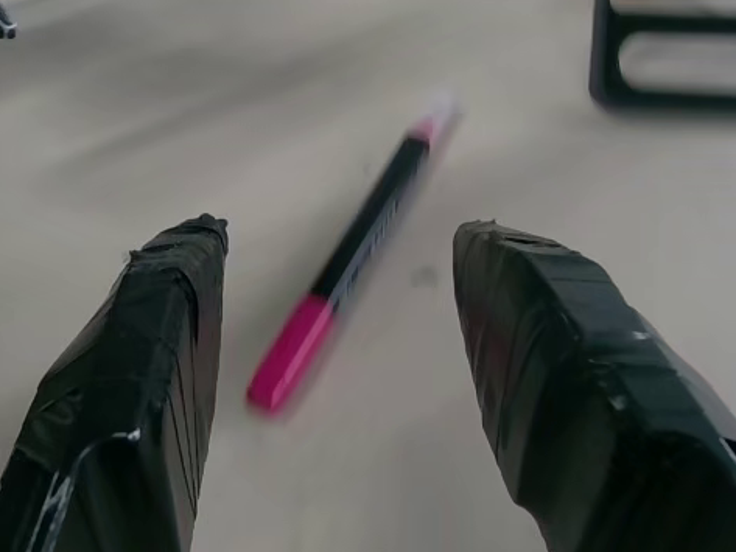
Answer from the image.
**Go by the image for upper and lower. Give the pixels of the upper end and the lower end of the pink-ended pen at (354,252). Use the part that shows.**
(447,98) and (258,407)

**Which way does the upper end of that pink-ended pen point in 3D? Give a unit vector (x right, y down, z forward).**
(0.41, -0.71, 0.57)

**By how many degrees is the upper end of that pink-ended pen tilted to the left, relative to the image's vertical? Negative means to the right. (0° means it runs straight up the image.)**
-31

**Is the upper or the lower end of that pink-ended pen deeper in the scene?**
the upper end

